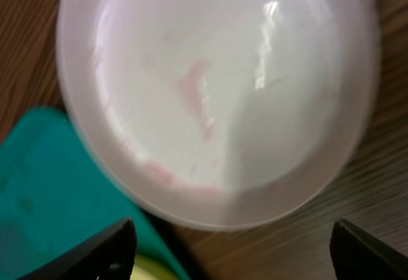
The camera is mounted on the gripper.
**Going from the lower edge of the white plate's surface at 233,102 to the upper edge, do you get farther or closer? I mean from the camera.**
Closer

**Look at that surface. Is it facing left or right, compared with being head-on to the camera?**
Left

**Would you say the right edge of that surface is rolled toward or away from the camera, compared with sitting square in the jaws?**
Toward the camera

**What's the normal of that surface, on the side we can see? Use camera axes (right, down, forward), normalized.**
[-0.35, 0.32, -0.88]

